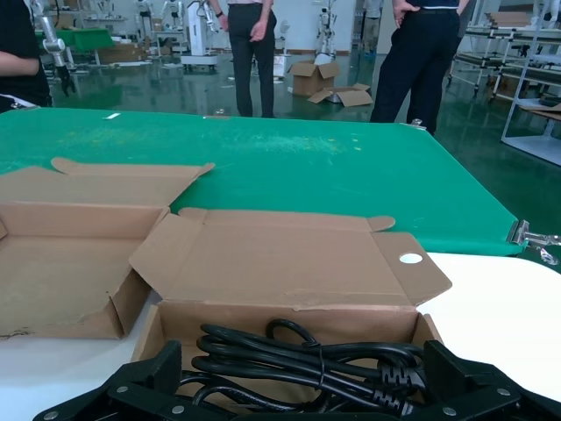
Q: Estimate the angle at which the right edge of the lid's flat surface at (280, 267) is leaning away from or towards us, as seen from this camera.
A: 4 degrees away from us.
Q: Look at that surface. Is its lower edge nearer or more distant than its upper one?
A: Nearer.
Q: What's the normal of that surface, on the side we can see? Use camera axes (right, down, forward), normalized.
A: (0.04, -0.92, -0.39)
